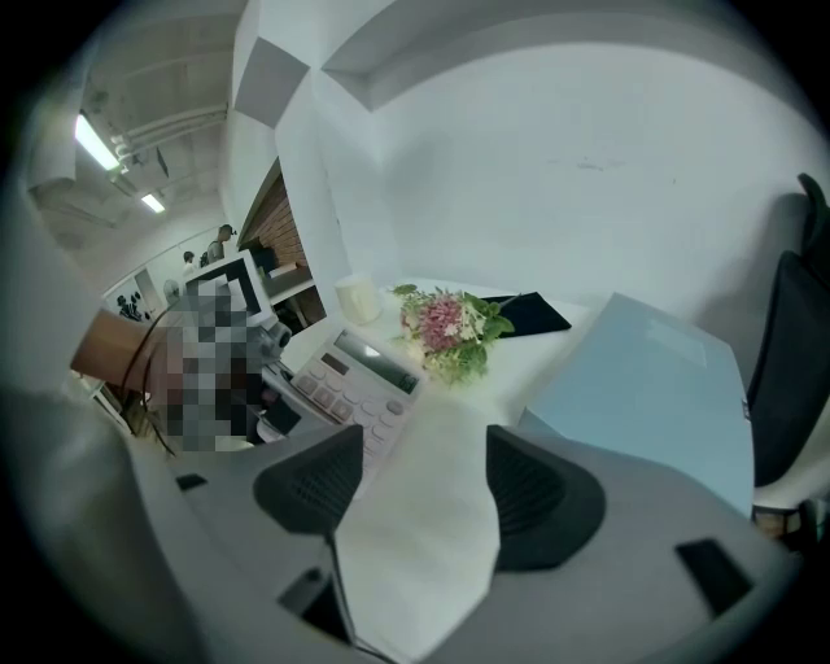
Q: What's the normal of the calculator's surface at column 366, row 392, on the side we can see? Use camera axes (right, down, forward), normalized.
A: [0.30, -0.21, -0.93]
